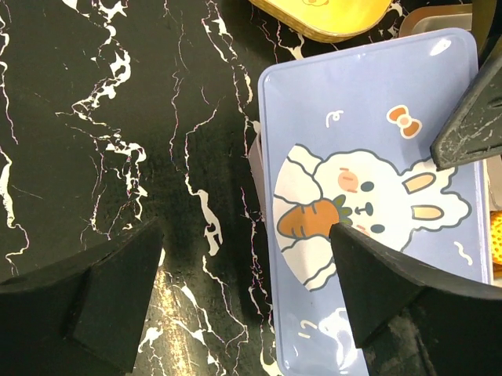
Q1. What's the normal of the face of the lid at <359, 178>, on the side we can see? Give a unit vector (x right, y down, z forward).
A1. x=-0.34, y=0.00, z=-0.94

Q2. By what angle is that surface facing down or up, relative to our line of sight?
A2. 2 degrees up

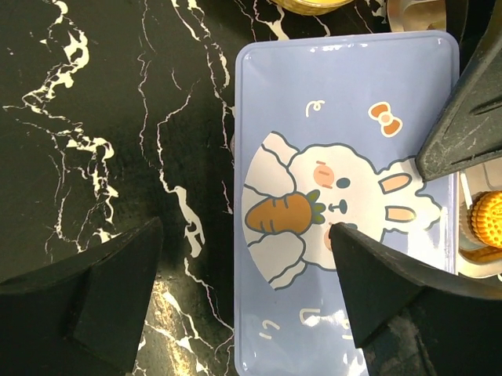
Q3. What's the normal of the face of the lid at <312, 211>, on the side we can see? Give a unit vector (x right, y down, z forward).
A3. x=-0.16, y=-0.03, z=-0.99

